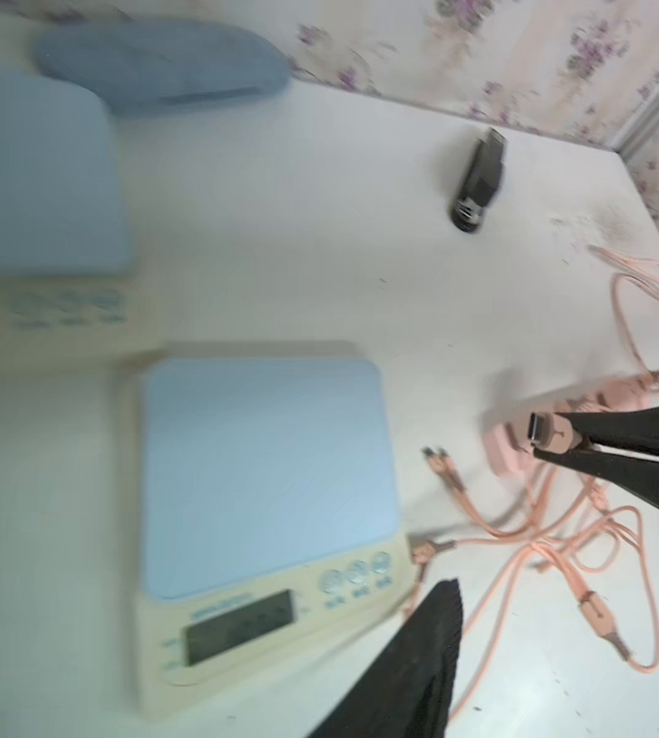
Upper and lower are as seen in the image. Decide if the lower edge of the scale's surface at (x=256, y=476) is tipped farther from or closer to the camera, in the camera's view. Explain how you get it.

Normal (right, down, forward): [0.22, -0.38, -0.90]
Result: Closer

